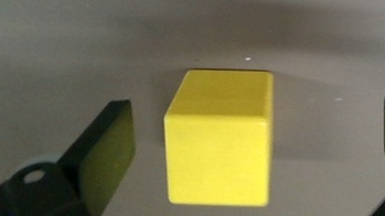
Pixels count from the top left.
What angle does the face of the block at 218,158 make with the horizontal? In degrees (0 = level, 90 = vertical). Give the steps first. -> Normal (right, down, forward): x=-0.23, y=0.49, z=-0.84
Up: x=-0.21, y=0.53, z=-0.82
Result: 3 deg
